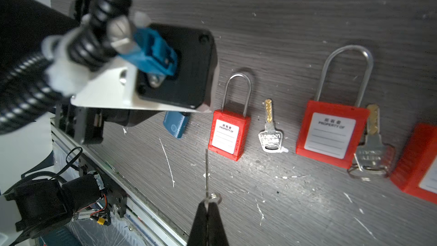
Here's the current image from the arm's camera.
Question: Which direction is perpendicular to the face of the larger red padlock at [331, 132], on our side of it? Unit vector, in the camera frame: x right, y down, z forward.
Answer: [-0.46, 0.17, -0.87]

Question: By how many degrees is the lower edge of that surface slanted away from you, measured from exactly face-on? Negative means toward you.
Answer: 12

